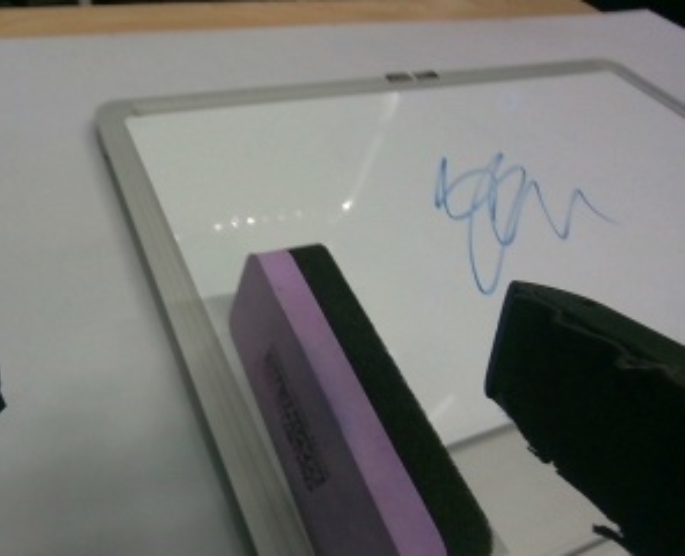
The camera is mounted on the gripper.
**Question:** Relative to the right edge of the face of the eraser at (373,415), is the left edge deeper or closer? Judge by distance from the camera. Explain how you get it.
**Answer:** Normal (right, down, forward): [0.24, -0.62, -0.75]
Result: closer

